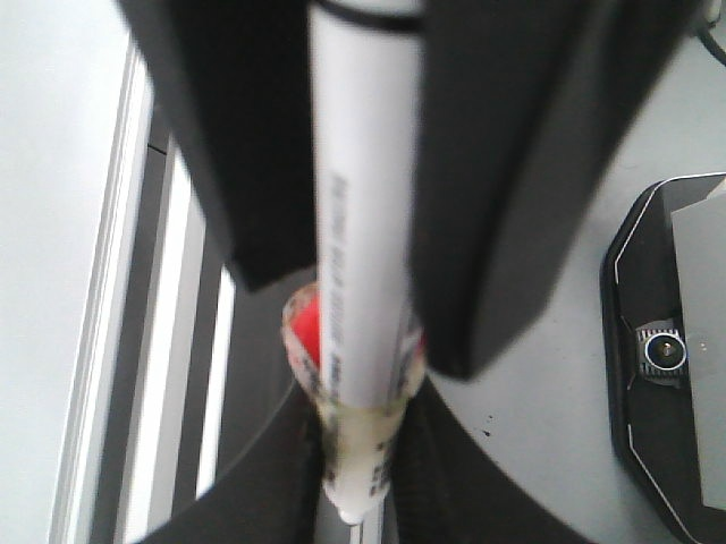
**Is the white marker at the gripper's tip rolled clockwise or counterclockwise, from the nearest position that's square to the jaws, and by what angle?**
3 deg CCW

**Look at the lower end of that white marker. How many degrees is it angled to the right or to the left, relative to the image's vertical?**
1 deg right

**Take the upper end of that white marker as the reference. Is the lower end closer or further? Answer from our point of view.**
further

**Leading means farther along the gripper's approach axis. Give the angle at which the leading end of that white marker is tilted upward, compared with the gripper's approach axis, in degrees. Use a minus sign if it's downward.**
-65

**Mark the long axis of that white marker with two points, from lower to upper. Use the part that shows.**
(366, 523) and (361, 0)

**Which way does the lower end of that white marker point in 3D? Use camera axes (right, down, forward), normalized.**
(0.01, 0.68, 0.74)

